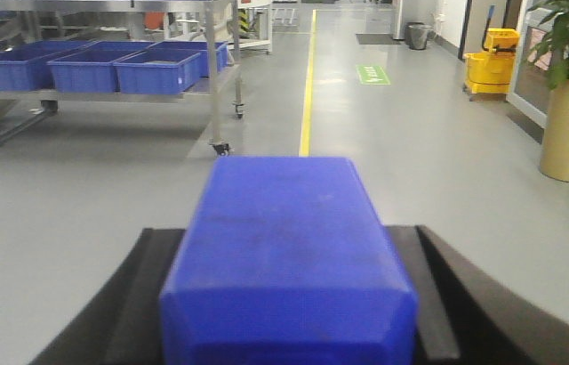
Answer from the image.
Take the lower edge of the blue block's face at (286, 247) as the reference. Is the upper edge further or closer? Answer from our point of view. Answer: further
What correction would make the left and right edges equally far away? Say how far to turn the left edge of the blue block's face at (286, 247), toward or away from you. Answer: turn it 1° toward me
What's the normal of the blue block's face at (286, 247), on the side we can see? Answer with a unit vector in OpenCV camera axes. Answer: [-0.01, -0.87, -0.49]
